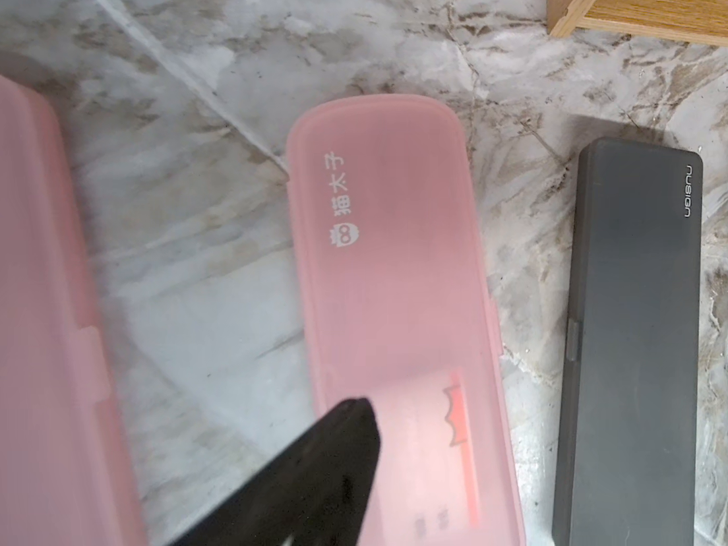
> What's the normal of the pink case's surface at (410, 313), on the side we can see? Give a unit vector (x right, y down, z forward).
x=-0.06, y=0.07, z=-1.00
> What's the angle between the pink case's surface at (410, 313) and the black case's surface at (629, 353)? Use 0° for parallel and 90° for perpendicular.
2°
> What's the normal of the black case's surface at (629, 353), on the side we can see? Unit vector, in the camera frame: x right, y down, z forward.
x=-0.10, y=0.07, z=-0.99
